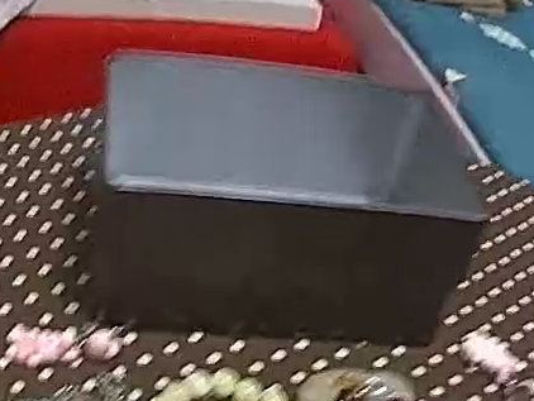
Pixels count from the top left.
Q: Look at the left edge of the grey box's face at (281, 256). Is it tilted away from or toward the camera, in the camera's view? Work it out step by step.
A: Normal (right, down, forward): x=0.13, y=0.61, z=-0.78
Result: toward the camera
